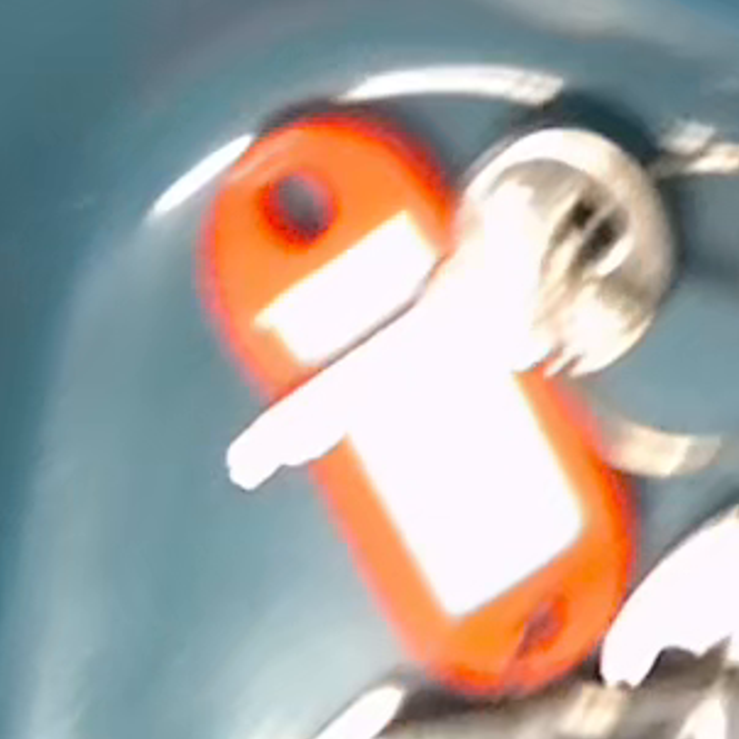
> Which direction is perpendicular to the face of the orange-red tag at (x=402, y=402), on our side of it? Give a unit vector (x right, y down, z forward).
[-0.40, 0.12, -0.91]
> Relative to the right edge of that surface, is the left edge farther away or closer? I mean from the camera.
Farther away
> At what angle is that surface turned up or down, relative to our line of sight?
Down by 8°
